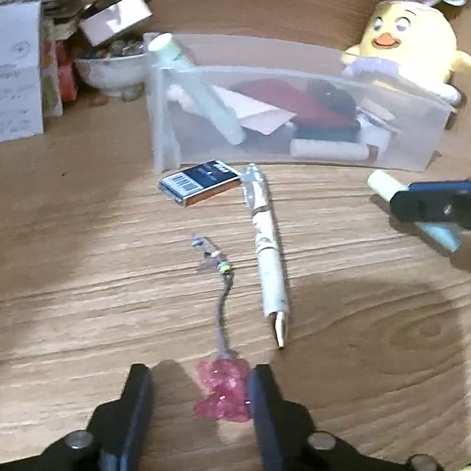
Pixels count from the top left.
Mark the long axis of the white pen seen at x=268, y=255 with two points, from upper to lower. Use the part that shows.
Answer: x=251, y=163 and x=282, y=348
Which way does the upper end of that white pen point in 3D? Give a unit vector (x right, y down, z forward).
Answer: x=-0.05, y=-0.66, z=0.75
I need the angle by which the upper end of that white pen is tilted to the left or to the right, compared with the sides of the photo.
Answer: 9 degrees to the left
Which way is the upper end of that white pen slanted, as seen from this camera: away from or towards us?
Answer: Away from us
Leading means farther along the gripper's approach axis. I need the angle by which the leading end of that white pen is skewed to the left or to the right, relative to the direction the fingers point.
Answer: 1 degree to the right
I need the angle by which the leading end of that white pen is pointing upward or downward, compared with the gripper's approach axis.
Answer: 35 degrees upward
